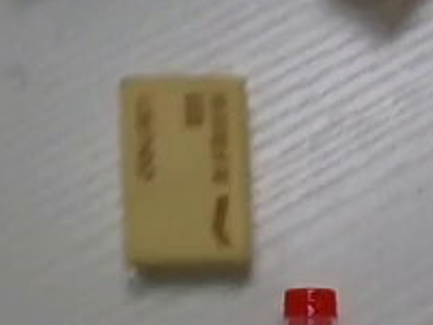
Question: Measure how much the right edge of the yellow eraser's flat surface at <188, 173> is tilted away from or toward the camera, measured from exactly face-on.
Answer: 8 degrees toward.

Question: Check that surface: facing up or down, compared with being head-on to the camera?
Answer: Up.

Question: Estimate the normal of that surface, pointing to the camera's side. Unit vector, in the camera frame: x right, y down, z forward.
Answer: x=-0.10, y=-0.26, z=-0.96

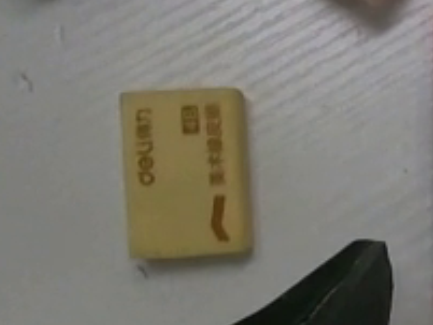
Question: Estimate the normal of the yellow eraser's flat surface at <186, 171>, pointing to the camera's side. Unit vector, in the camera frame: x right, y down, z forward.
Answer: x=-0.19, y=-0.04, z=-0.98

